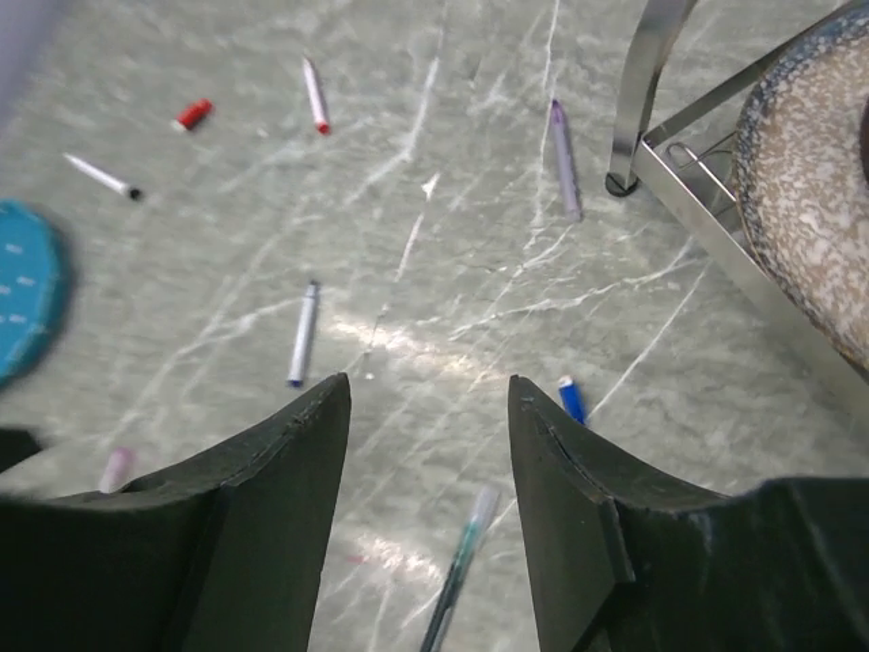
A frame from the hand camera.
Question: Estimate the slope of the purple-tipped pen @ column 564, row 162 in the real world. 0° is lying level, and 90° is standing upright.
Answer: 1 degree.

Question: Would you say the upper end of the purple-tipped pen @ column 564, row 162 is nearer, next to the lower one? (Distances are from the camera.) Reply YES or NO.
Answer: NO

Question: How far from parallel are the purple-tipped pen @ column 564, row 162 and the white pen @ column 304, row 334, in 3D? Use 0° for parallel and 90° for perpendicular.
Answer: 11 degrees.

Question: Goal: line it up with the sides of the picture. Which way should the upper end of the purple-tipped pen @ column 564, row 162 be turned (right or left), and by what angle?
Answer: Turn it right by 9 degrees.

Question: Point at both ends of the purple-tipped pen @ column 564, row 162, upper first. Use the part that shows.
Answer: column 554, row 99 and column 574, row 221

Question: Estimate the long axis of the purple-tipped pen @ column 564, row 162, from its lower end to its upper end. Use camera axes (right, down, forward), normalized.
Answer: [-0.07, -0.95, 0.29]

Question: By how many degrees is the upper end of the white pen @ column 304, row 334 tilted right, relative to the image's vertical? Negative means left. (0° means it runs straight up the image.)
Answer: 11

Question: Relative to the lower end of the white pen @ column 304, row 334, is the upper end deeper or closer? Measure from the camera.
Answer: Deeper.

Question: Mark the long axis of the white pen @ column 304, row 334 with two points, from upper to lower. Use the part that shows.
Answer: column 314, row 281 and column 294, row 387

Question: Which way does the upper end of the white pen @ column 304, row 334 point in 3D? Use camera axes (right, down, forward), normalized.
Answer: [0.12, -0.96, 0.24]

